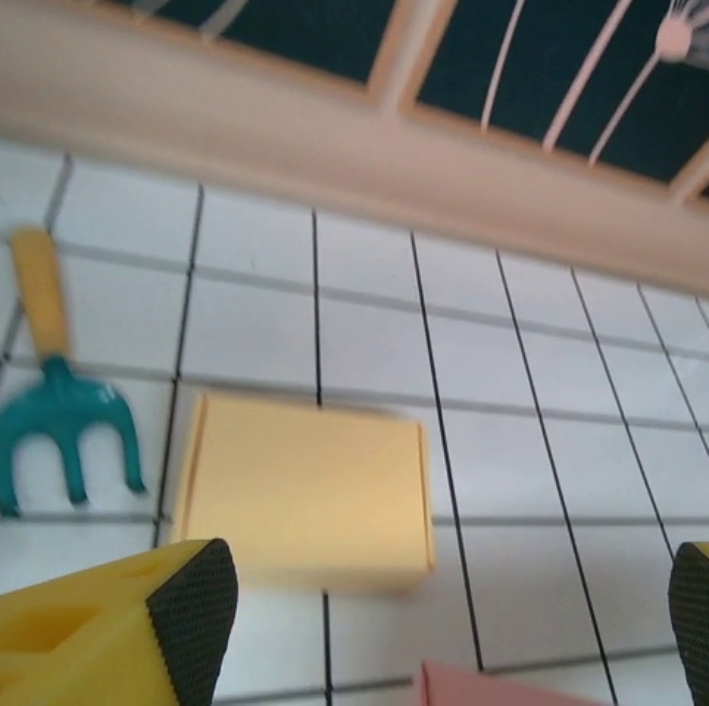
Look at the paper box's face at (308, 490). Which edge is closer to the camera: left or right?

left

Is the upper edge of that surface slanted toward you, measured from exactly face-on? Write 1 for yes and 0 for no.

0

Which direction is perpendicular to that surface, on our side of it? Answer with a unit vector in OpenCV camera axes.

[0.28, -0.55, -0.78]

